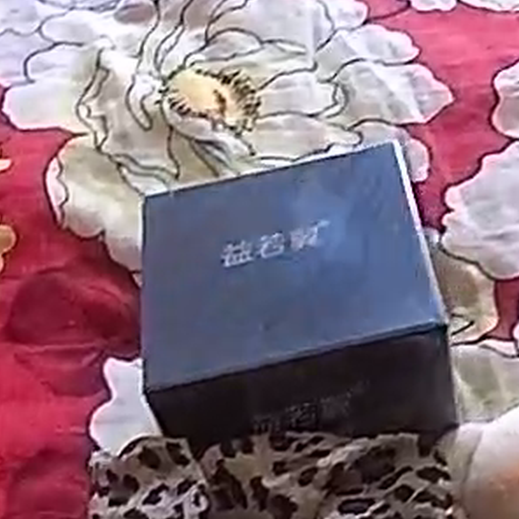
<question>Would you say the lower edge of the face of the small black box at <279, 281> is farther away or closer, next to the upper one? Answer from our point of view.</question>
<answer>closer</answer>
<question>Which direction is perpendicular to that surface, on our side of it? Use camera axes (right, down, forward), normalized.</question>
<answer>x=-0.20, y=-0.71, z=-0.67</answer>
